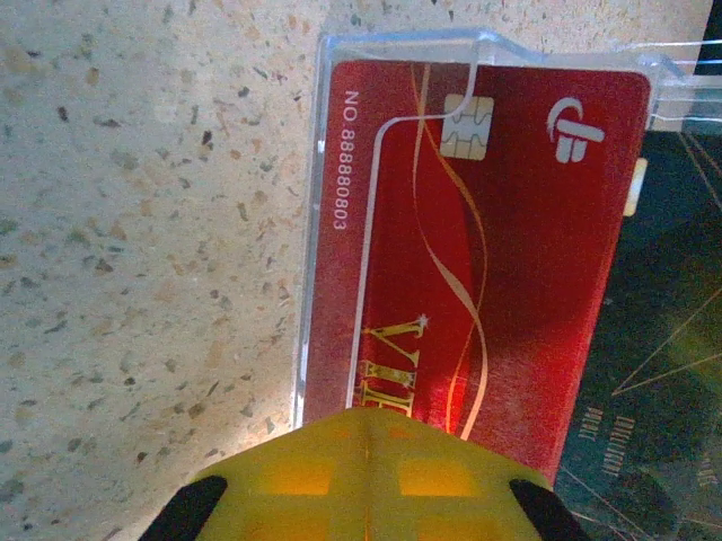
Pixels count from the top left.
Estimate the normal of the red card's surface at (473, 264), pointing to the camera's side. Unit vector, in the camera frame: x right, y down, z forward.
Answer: (-0.31, 0.23, -0.92)
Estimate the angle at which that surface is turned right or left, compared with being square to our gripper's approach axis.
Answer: 17 degrees left
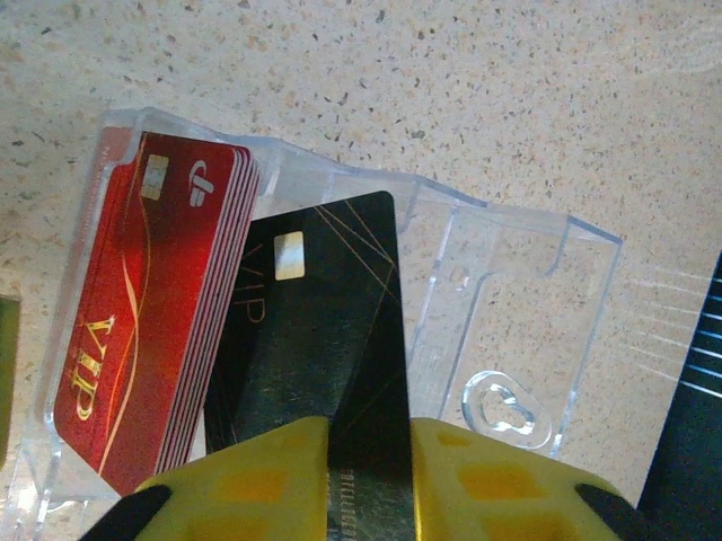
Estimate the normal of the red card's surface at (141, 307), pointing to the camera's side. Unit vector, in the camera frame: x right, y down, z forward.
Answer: (-0.56, -0.11, -0.82)
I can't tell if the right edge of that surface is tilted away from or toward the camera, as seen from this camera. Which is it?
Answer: toward
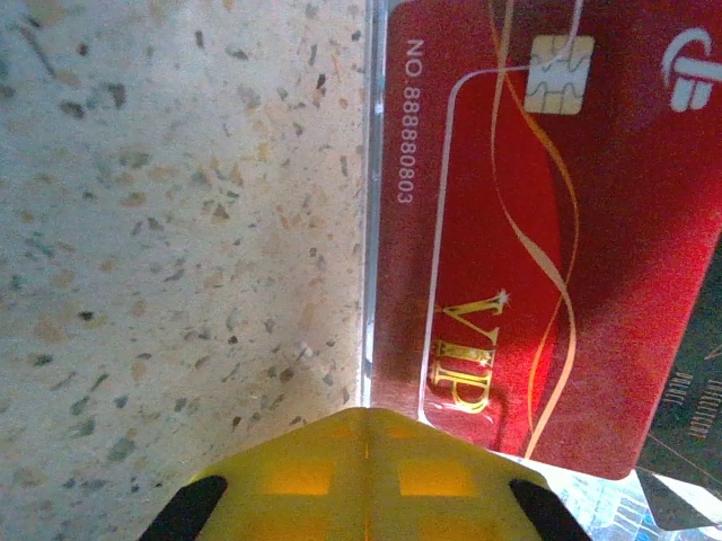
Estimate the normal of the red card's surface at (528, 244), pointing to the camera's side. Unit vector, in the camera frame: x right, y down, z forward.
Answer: (-0.26, 0.35, -0.90)
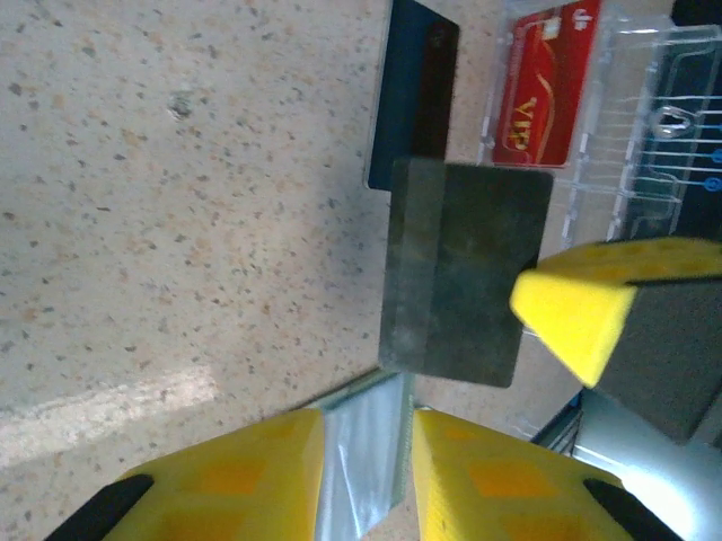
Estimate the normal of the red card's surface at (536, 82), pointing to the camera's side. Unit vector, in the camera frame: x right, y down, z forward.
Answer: (-0.71, 0.04, -0.71)
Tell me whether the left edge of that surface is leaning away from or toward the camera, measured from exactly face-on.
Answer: away
